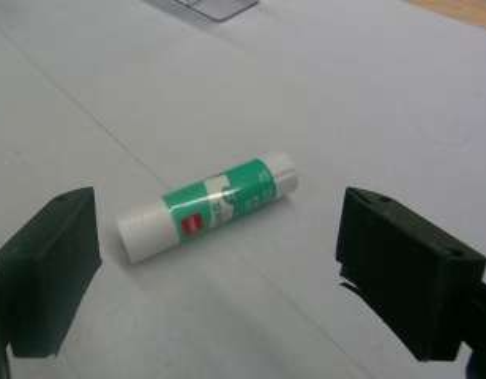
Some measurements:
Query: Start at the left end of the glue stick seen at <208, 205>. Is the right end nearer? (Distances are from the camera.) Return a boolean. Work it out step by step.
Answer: Ends: right <294, 167>; left <124, 243>
Axis, left to right (right, down, forward): [0.86, -0.39, 0.34]
Result: false
